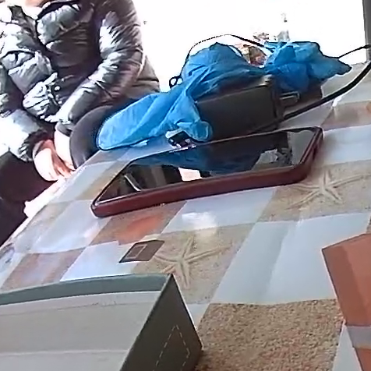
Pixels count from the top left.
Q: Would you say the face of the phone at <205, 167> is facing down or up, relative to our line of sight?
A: Up
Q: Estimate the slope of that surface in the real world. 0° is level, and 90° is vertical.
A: 1 degree
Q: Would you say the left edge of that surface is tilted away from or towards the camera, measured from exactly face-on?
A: Away from the camera
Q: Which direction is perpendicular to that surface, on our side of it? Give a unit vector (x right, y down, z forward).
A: x=-0.32, y=-0.87, z=-0.38
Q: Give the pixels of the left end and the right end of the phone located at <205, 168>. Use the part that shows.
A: <90, 199> and <323, 149>
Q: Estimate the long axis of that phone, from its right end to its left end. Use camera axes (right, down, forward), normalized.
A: x=-0.90, y=0.16, z=0.41
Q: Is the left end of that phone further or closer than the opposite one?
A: Further
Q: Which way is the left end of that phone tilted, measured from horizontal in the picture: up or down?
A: Down
